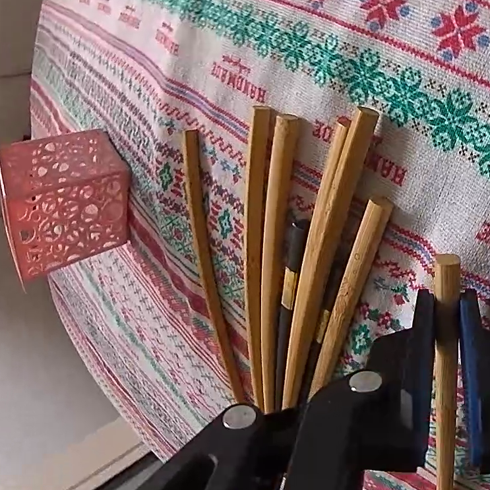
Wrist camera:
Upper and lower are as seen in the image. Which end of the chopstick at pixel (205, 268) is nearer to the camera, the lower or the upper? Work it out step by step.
Ends: upper (188, 130); lower (242, 402)
Axis, lower to upper (right, down, forward): x=-0.13, y=-0.94, z=-0.32
Result: Upper.
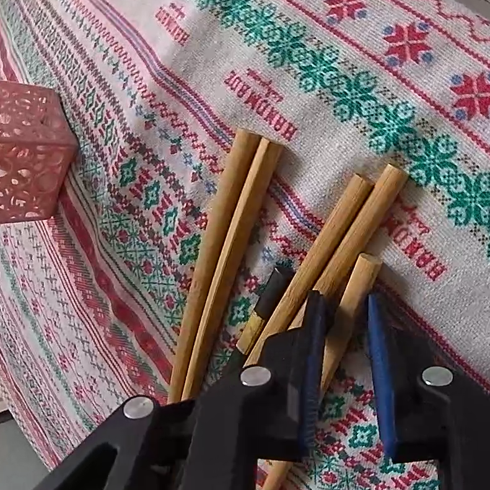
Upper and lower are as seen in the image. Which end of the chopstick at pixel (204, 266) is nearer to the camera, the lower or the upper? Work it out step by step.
Ends: upper (248, 131); lower (173, 403)
Axis, lower to upper (right, down, forward): x=0.30, y=-0.88, z=-0.37
Result: Upper.
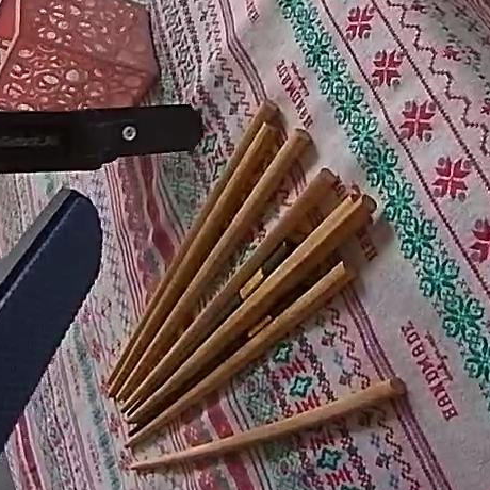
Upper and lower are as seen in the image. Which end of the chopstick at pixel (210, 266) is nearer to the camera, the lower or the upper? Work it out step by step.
Ends: upper (301, 129); lower (120, 401)
Axis, lower to upper (right, down, forward): x=0.45, y=-0.66, z=-0.60
Result: Upper.
